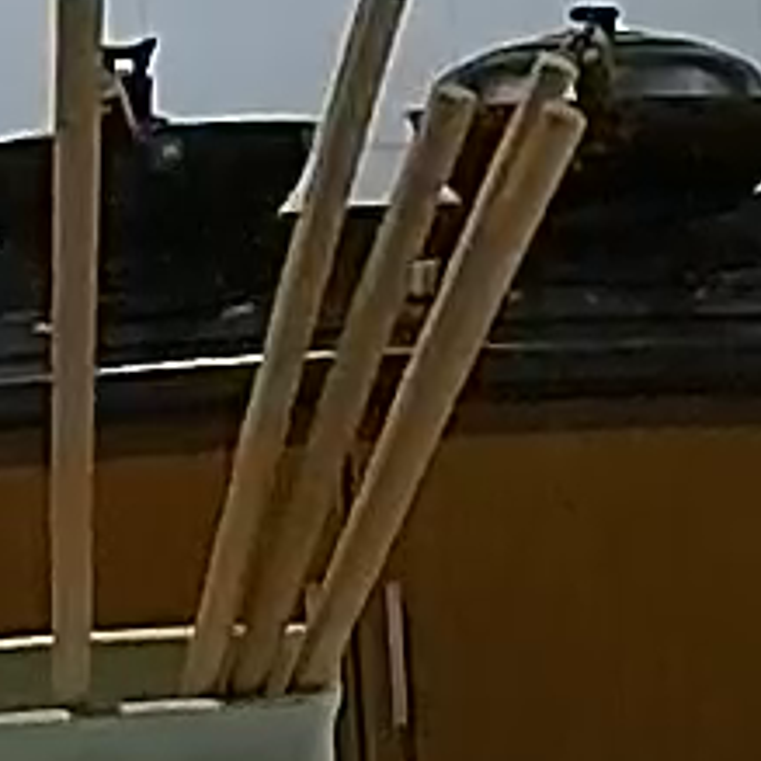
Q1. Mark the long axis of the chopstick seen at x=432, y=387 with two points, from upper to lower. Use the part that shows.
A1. x=563, y=86 and x=303, y=692

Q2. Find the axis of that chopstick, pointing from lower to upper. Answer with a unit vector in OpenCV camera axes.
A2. (0.34, -0.85, -0.40)

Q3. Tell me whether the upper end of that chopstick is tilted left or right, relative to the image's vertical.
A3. right

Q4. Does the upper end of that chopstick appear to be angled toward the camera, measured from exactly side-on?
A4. yes

